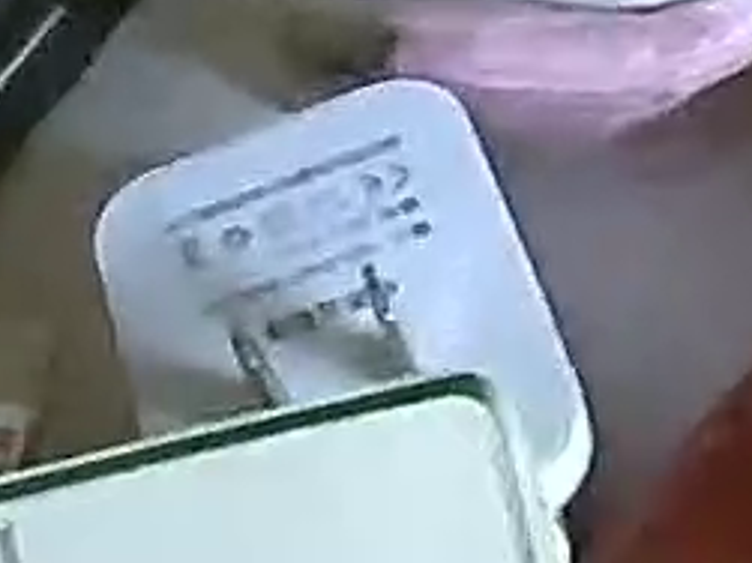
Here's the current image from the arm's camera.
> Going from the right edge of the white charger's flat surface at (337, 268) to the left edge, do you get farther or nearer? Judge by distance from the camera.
Farther
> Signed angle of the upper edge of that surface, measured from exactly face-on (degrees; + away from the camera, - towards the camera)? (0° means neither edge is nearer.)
31
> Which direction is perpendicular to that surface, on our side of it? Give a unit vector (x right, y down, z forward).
[-0.24, -0.50, -0.83]
